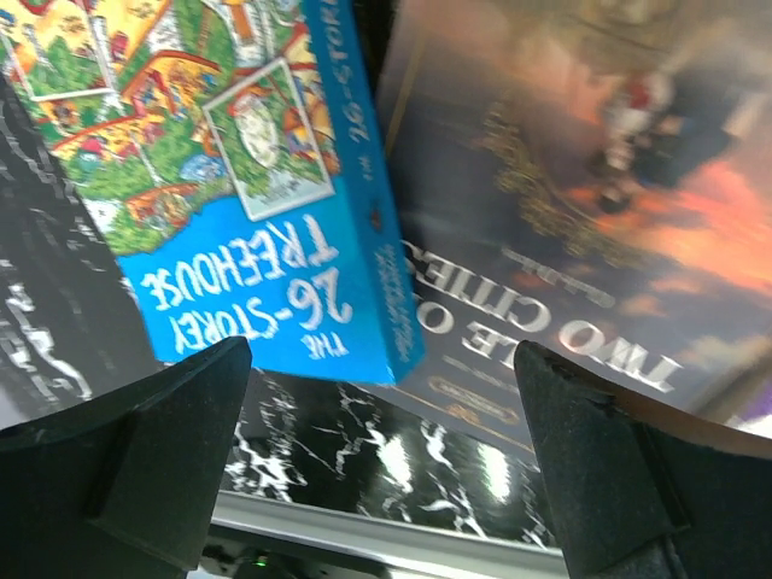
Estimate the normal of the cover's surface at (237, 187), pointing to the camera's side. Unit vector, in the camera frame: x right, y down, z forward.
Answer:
[-0.47, 0.40, -0.79]
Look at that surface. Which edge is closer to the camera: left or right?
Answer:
Right.
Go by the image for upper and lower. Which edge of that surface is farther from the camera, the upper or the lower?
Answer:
Lower.
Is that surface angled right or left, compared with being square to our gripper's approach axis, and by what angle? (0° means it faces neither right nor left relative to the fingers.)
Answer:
29 degrees left.
